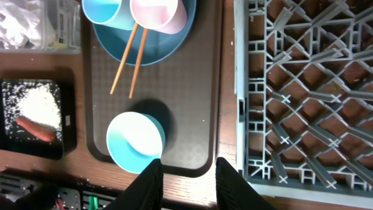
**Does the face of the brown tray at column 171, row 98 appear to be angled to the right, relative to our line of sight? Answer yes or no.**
No

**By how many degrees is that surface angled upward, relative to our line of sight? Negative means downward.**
-5

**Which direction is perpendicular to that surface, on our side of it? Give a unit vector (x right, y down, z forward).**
x=-0.28, y=0.11, z=-0.95

